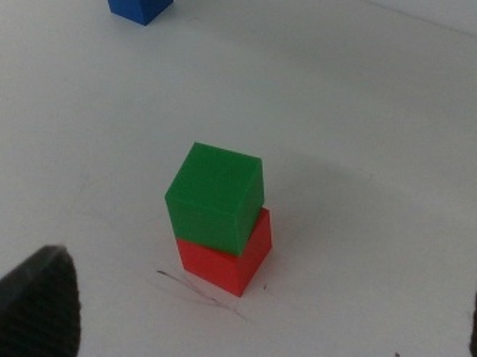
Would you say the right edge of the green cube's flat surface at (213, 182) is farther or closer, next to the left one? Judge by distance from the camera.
closer
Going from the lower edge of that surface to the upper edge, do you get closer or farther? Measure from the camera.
farther
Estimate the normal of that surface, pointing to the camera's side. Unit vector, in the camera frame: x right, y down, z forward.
[-0.09, -0.59, -0.81]
